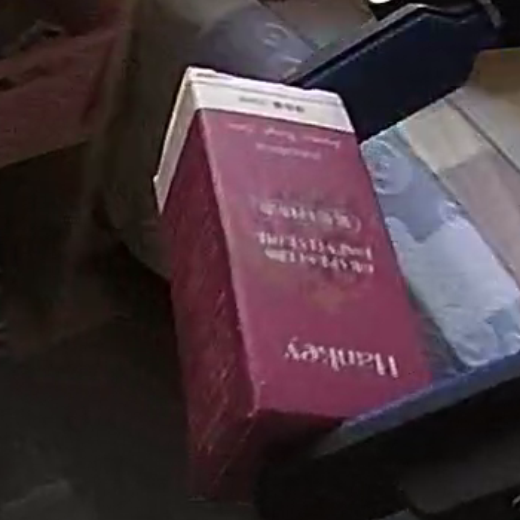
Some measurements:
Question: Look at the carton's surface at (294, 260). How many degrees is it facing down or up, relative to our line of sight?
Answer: Up by 41°

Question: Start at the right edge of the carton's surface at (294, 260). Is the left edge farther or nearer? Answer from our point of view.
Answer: Nearer

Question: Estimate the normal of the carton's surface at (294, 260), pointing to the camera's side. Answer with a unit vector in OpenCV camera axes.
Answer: (0.31, -0.62, -0.72)

